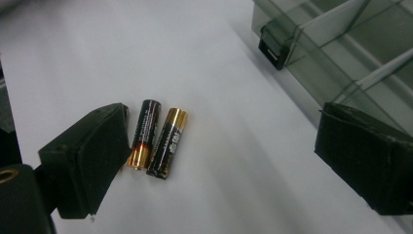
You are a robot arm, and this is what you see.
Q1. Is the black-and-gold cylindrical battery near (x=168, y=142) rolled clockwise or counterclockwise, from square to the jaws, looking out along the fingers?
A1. clockwise

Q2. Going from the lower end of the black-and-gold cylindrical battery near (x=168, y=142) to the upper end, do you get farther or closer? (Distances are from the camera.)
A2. farther

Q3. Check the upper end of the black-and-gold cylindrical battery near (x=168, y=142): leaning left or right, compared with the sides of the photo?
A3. right

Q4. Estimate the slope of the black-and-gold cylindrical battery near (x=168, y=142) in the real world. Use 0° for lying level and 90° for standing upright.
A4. 1 degree

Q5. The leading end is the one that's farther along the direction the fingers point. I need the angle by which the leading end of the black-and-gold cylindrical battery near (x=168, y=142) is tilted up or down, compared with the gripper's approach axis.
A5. up by 53 degrees

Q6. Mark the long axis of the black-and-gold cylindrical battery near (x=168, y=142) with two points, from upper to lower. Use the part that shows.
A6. (x=179, y=109) and (x=155, y=176)

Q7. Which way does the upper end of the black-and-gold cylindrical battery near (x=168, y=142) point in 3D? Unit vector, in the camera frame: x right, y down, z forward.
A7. (0.28, -0.91, 0.31)

